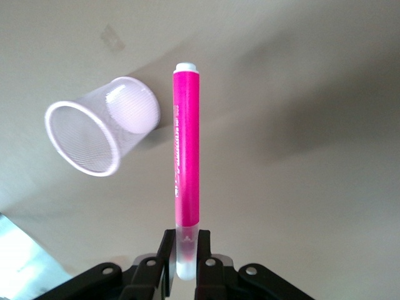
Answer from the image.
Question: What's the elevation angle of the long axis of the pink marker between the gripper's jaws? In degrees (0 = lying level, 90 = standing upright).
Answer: 19°

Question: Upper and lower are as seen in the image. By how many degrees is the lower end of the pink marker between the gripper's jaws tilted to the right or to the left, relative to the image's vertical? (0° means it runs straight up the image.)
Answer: 1° right

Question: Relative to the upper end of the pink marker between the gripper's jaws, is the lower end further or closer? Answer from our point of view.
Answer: Further

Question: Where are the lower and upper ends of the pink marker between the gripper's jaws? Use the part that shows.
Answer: x=188, y=279 and x=184, y=62

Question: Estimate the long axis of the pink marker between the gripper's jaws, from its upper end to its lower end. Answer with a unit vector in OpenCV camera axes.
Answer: [0.00, 0.97, 0.23]

